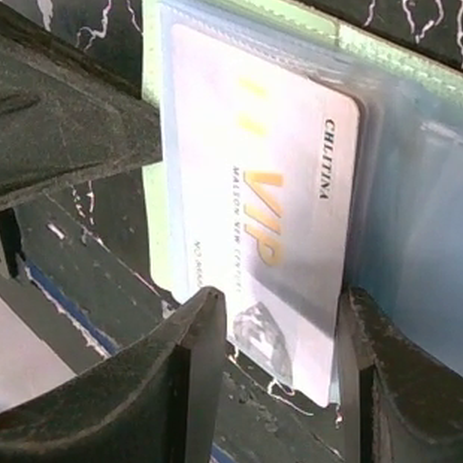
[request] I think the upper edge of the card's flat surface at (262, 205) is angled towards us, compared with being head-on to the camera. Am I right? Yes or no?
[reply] yes
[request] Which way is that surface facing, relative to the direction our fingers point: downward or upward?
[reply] upward
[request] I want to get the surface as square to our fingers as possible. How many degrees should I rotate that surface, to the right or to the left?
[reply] turn it 40 degrees to the right
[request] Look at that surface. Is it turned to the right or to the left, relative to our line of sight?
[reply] to the left
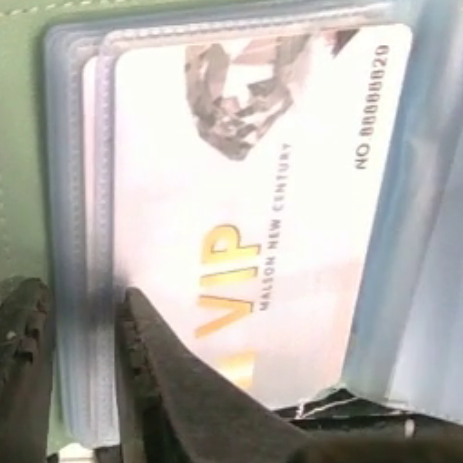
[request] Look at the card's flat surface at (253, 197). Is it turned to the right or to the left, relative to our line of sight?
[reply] to the right
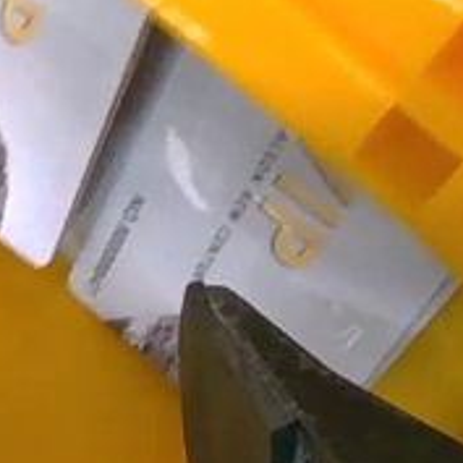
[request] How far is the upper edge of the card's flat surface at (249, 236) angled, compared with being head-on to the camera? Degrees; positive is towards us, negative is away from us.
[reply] 24
